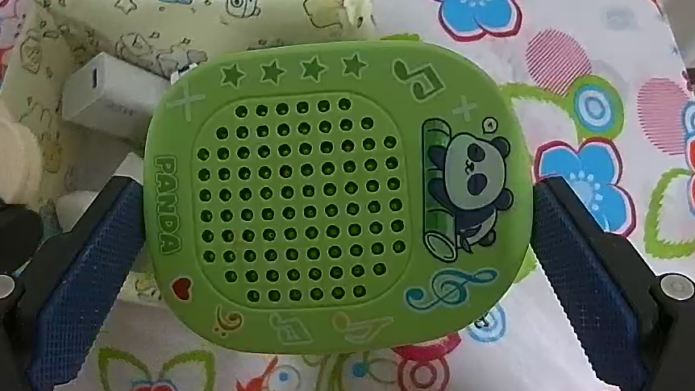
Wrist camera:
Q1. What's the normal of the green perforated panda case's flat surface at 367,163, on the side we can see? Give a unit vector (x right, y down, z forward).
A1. x=-0.01, y=0.02, z=-1.00

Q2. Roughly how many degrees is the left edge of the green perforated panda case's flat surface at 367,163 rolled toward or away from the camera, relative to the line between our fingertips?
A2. away by 2°

